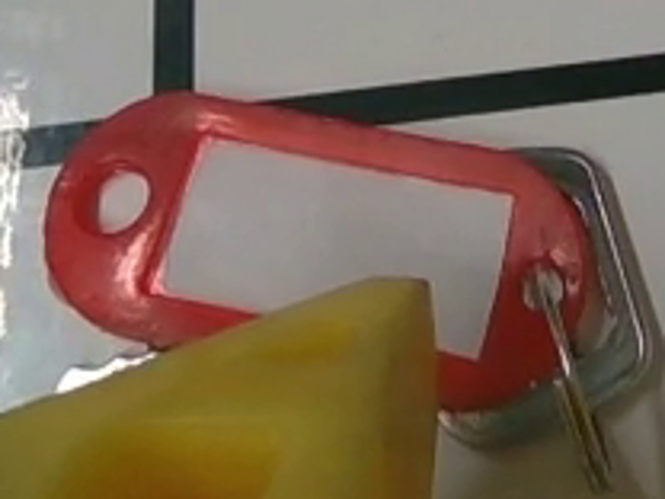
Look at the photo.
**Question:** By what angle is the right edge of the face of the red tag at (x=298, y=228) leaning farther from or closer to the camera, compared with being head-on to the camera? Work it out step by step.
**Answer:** Normal (right, down, forward): (-0.16, -0.21, -0.96)
Result: Closer by 11°.

